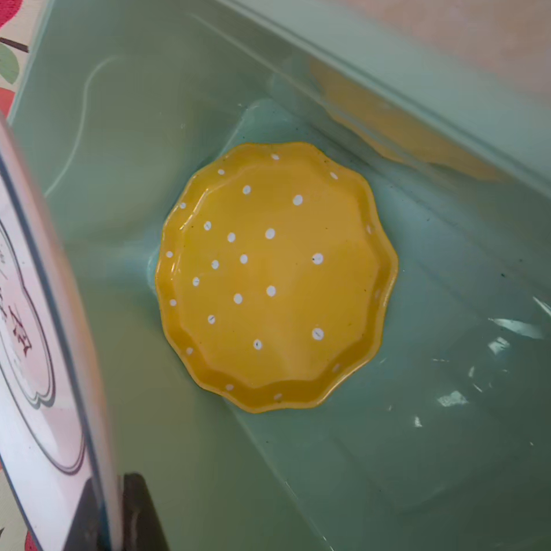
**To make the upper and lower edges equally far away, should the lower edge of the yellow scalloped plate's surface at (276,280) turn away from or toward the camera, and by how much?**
0 deg

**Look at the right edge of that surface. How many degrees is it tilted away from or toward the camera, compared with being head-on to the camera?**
25 deg toward

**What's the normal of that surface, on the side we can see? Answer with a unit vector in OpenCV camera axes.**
x=-0.42, y=-0.02, z=-0.91

